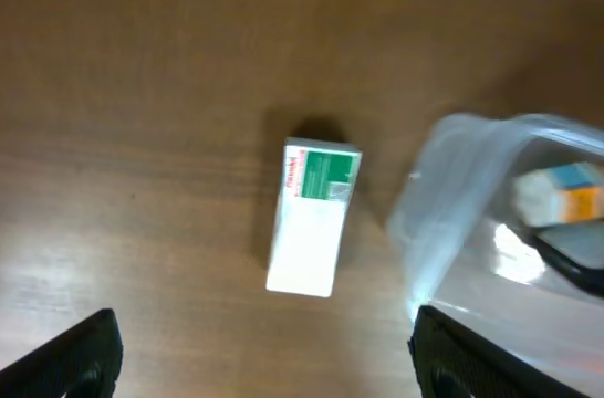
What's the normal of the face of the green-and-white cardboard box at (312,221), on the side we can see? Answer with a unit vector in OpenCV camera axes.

[0.05, 0.39, -0.92]

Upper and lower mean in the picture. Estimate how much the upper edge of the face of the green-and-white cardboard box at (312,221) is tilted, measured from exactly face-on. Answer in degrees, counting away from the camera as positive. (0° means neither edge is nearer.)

-27

